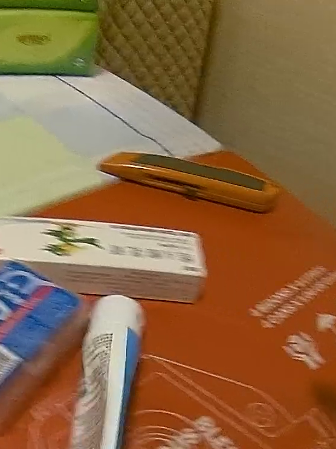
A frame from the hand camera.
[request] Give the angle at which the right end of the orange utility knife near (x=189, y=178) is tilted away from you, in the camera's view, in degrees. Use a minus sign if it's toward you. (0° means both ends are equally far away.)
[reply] 6
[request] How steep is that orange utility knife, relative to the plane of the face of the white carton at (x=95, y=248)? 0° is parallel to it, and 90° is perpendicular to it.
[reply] 1 degree
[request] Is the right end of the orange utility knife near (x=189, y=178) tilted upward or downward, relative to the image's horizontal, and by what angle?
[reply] 13 degrees down
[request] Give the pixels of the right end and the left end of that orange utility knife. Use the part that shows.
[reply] (x=278, y=202) and (x=99, y=161)
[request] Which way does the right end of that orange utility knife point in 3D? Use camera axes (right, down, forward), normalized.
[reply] x=0.98, y=0.20, z=0.08
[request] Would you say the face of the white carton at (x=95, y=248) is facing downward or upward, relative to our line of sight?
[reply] up
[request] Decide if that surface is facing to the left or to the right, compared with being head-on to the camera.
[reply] right
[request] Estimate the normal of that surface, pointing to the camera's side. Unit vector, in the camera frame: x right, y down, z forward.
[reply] x=0.22, y=-0.76, z=-0.62
